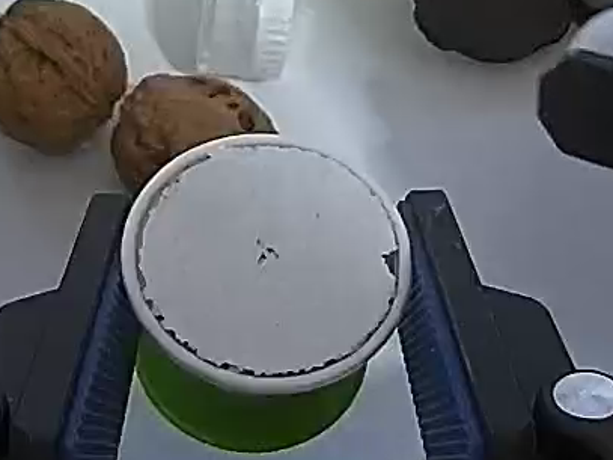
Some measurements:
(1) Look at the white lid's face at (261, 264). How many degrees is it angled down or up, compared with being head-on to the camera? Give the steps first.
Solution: Normal (right, down, forward): [0.09, -0.49, -0.87]
Result: 27° up
